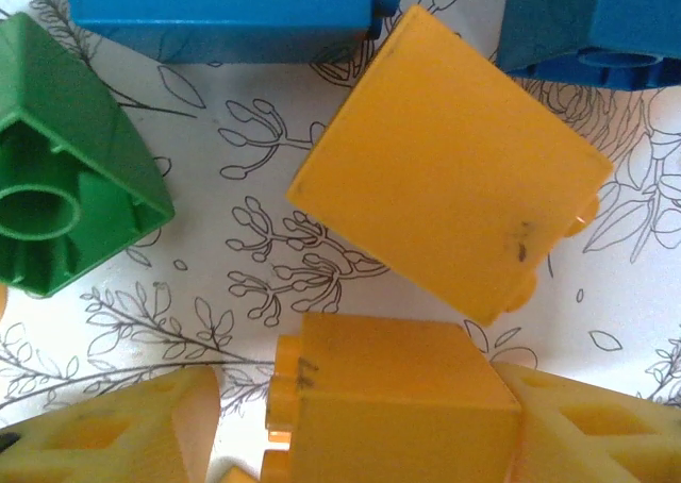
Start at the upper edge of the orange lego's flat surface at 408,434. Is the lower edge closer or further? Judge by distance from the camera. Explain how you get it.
Normal (right, down, forward): [0.05, 0.22, -0.97]
Result: further
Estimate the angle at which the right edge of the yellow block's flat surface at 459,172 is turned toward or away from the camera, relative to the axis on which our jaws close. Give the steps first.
Normal (right, down, forward): [0.06, 0.26, -0.96]
Line between the fingertips: [1.00, -0.02, -0.01]
Result: 4 degrees away from the camera
